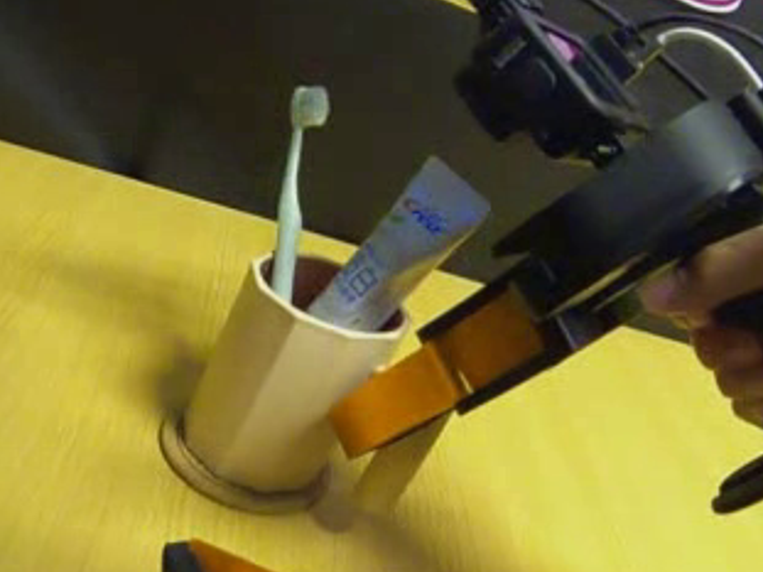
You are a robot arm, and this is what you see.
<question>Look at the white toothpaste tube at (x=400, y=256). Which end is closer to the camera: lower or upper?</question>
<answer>The upper end</answer>
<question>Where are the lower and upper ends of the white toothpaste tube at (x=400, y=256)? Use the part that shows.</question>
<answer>(x=330, y=330) and (x=467, y=180)</answer>
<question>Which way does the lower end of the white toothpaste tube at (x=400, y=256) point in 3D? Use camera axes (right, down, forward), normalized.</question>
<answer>[-0.63, 0.72, 0.29]</answer>
